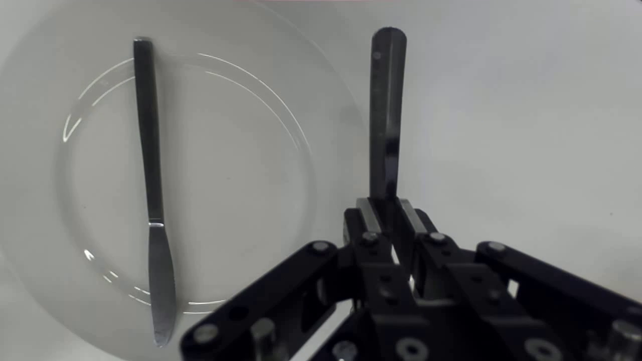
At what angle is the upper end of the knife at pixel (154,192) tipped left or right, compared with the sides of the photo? Left by 5 degrees.
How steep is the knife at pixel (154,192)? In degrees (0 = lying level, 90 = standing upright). 2 degrees.
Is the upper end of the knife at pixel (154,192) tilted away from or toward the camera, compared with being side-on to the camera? Toward.
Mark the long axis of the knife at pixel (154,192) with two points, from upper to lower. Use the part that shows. (141,38) and (166,345)
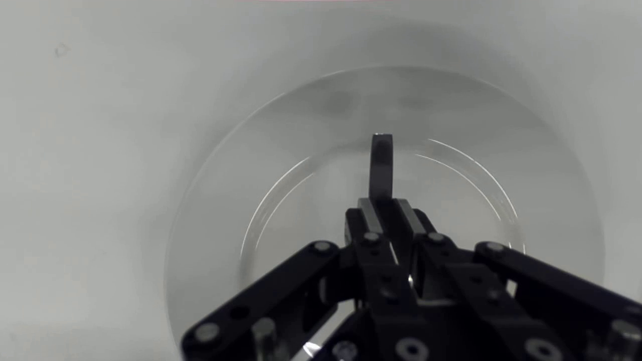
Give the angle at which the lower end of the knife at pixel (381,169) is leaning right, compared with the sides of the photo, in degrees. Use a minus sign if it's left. -2
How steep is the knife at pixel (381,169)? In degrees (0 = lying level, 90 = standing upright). 8 degrees.
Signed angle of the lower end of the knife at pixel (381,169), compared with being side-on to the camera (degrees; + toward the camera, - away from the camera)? 2
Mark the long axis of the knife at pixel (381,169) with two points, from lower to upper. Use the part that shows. (380,205) and (382,133)
